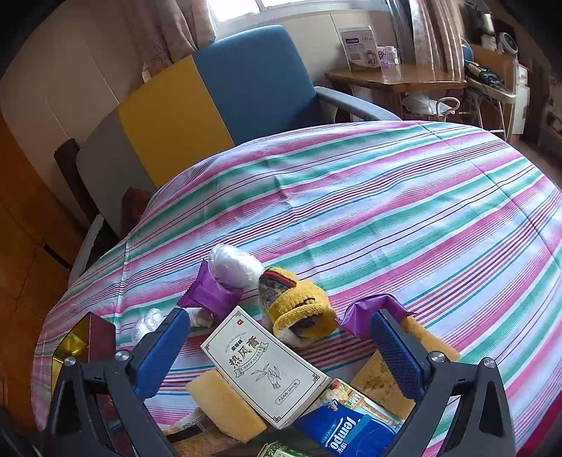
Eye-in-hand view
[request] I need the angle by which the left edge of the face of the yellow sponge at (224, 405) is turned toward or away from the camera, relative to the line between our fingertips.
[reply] Away by 16°.
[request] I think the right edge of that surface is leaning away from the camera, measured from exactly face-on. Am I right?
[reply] No.
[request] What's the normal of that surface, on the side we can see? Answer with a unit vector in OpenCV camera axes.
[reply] [-0.27, -0.67, -0.69]
